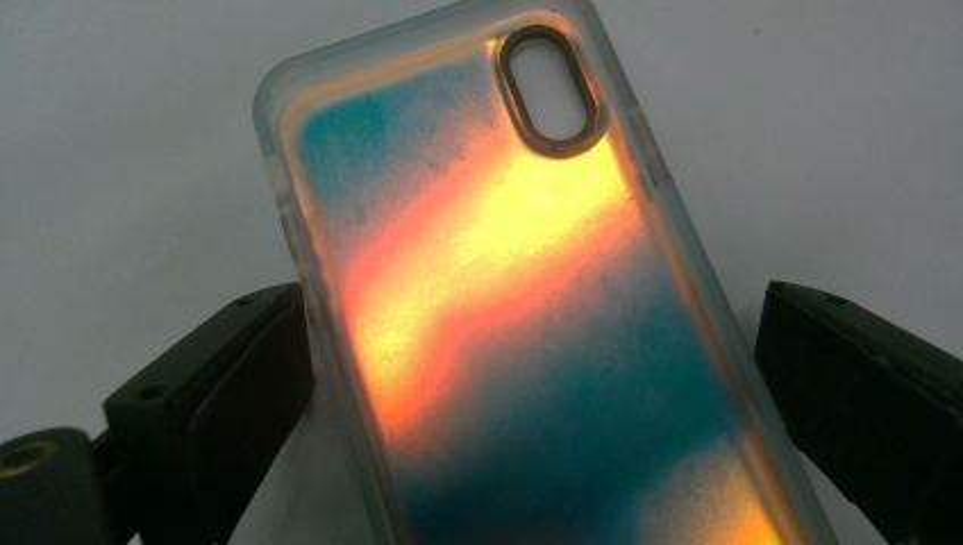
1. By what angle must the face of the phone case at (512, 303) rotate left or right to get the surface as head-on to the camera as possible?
Turn it left by 4 degrees
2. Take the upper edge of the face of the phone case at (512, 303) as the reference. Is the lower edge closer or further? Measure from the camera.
Closer
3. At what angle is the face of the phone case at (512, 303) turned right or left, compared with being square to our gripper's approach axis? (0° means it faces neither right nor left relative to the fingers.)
Right by 1 degree
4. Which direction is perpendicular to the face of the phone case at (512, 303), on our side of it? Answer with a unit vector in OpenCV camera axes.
x=0.01, y=-0.24, z=-0.97
